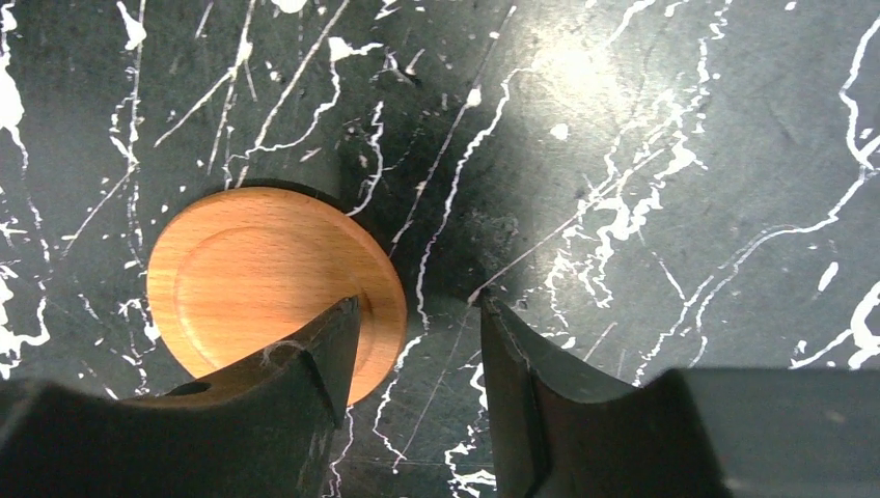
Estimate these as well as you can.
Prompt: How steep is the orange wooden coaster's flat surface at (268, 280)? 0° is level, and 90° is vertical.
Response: 1 deg.

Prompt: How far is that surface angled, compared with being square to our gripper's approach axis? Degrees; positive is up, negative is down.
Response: 25

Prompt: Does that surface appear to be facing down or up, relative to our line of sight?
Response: Down.

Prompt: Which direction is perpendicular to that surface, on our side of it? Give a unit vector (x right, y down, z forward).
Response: [-0.04, 0.42, -0.91]

